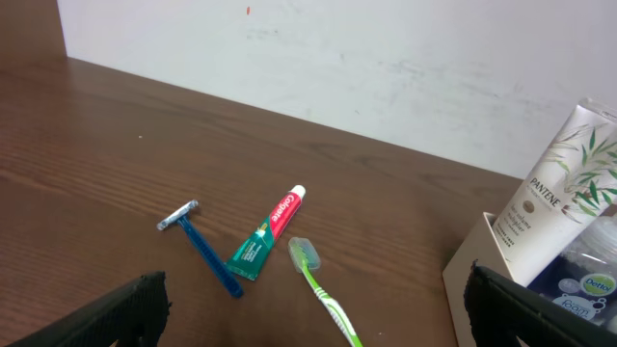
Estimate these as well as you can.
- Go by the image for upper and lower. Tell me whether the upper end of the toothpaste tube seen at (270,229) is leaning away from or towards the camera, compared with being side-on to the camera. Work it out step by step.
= Ends: upper (302,186); lower (236,275)
Axis, lower to upper (right, down, forward): [0.40, -0.52, 0.75]
Result: Away from the camera.
